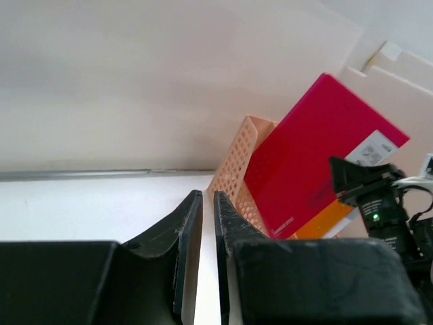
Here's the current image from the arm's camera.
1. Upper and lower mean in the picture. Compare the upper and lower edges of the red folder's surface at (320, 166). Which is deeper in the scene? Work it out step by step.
Normal (right, down, forward): [-0.83, -0.18, -0.53]
Result: upper
